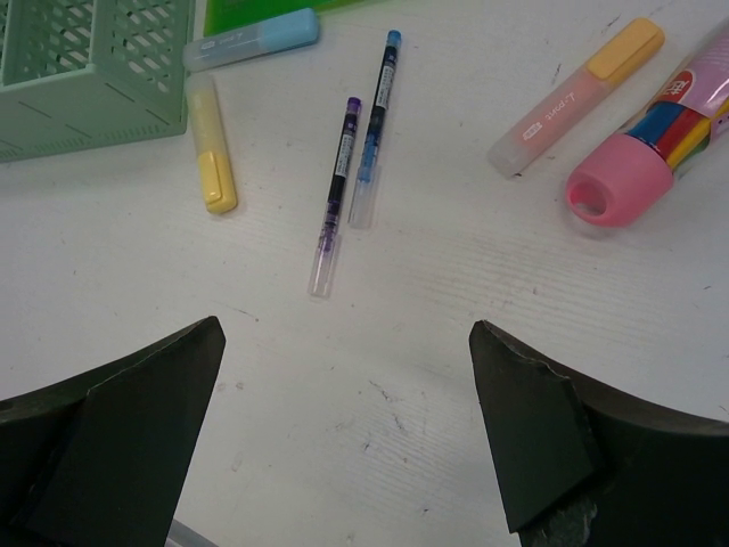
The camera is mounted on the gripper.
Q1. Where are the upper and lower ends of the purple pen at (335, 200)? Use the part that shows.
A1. (355, 98) and (317, 297)

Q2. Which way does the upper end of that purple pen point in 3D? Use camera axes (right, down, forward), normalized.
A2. (0.18, -0.98, 0.05)

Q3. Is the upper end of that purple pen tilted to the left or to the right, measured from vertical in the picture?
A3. To the right.

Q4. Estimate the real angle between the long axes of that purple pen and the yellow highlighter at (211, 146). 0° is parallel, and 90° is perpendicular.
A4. 29°.

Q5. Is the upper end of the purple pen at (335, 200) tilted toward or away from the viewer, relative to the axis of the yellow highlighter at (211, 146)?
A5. Toward the viewer.

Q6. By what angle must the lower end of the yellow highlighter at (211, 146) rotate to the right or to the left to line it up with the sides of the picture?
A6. Turn it 11° to the left.

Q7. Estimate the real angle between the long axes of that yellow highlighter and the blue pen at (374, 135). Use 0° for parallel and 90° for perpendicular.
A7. 29°.

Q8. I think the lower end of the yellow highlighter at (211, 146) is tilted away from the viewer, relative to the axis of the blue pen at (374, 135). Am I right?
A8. Nope.

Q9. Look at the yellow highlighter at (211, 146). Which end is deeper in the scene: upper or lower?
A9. The upper end.

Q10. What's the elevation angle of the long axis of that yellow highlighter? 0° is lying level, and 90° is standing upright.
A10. 3°.

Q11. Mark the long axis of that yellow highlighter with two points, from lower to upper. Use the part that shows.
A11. (223, 213) and (197, 73)

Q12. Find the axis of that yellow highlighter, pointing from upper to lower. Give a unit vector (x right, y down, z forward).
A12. (0.25, 0.93, -0.28)

